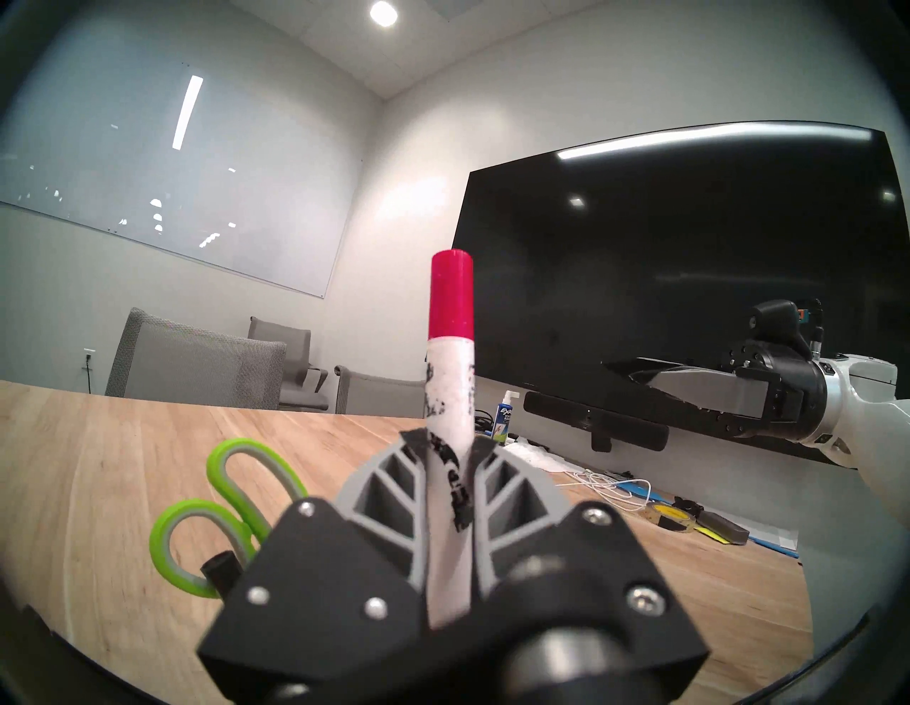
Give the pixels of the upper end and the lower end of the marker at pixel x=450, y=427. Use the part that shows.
x=451, y=249 and x=450, y=628
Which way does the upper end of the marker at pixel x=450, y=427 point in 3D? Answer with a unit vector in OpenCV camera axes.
[0.00, -0.97, 0.25]
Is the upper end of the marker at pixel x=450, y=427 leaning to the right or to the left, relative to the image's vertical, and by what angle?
0°
